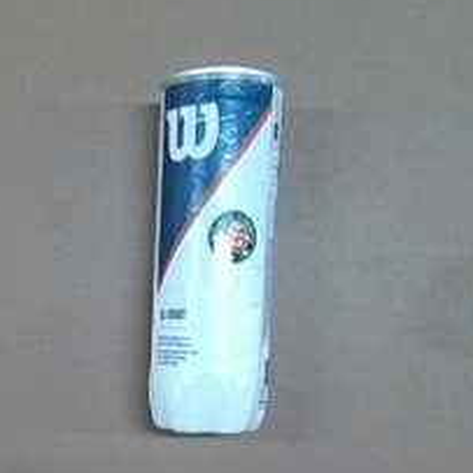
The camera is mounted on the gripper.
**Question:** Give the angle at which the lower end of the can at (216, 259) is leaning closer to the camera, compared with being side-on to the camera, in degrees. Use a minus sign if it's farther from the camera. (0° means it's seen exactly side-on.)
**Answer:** 6

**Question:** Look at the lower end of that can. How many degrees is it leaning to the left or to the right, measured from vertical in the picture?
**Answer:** 3 degrees left

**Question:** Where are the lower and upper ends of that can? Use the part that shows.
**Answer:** (208, 433) and (224, 68)

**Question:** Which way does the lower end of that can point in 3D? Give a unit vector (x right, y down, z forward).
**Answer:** [-0.03, 0.99, -0.12]

